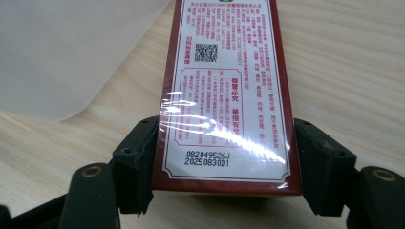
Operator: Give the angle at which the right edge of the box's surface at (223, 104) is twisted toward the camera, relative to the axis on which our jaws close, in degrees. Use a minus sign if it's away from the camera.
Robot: 3
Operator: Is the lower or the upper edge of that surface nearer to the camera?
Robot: Lower
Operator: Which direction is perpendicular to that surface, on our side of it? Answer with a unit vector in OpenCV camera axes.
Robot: [-0.04, -0.38, -0.92]
